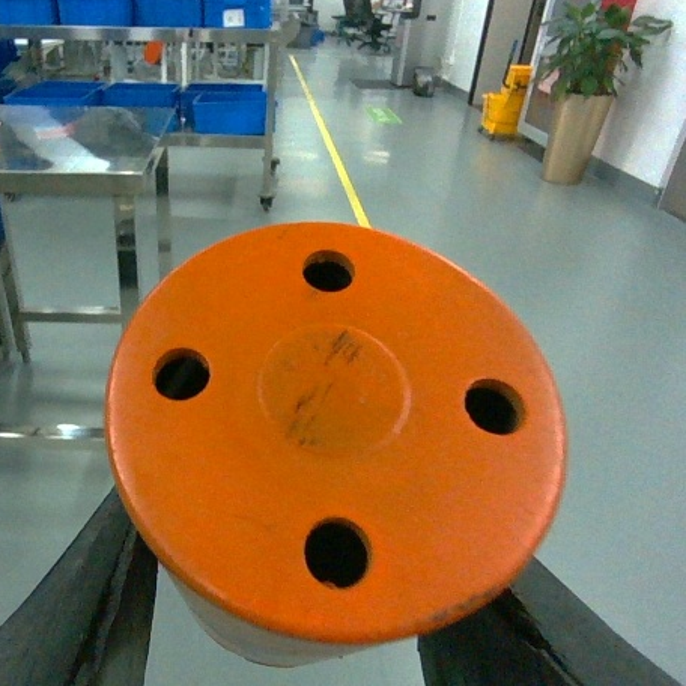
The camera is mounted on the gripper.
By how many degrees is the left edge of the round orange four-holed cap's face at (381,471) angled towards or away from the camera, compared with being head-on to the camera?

Towards by 13°.

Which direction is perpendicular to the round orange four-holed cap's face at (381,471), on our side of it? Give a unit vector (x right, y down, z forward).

[0.17, -0.07, -0.98]

